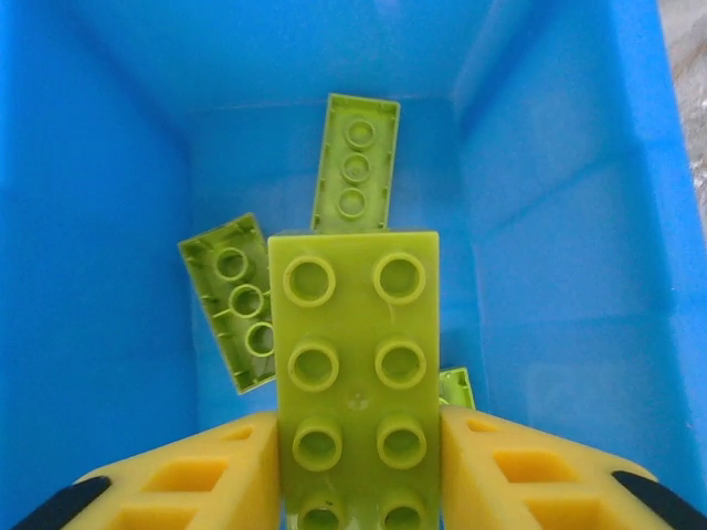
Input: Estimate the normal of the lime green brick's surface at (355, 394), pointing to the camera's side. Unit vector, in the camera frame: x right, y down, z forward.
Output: [-0.01, 0.10, -1.00]
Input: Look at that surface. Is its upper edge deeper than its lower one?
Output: Nope
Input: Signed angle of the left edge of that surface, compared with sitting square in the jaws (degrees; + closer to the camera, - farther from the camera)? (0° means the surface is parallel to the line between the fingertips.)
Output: 0
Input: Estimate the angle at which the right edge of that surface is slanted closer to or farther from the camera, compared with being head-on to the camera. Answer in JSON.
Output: {"direction": "none", "degrees": 0}
